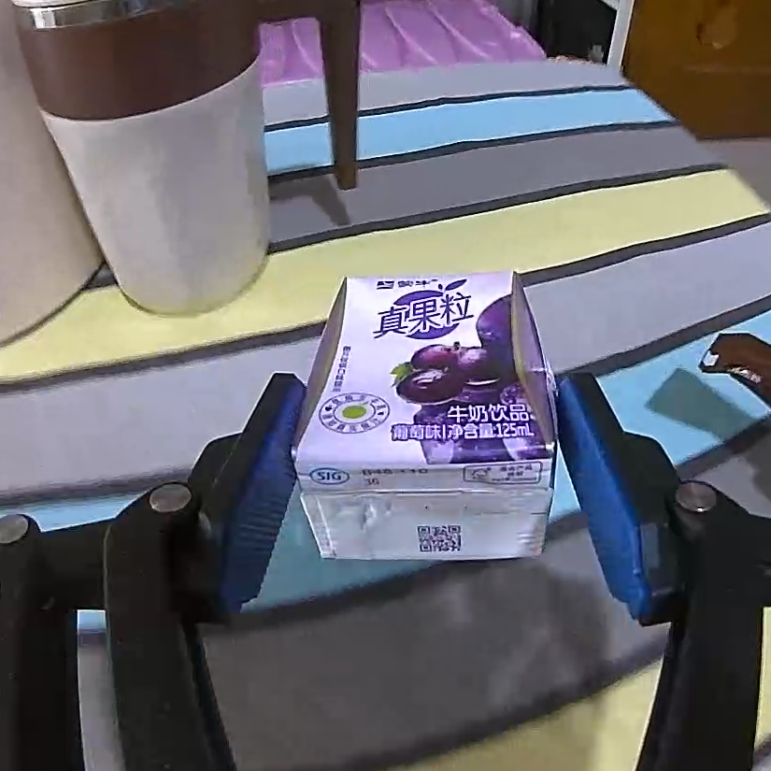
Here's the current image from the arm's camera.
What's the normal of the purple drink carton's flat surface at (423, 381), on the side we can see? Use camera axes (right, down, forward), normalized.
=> (-0.08, -0.74, -0.66)
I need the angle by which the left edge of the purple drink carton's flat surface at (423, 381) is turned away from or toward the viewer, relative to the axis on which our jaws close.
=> 3° away
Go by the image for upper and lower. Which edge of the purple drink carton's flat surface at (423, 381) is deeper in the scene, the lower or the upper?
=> upper
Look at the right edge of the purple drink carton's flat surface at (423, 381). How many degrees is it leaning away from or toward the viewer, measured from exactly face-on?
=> 4° toward
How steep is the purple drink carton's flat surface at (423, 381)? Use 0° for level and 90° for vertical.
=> 15°
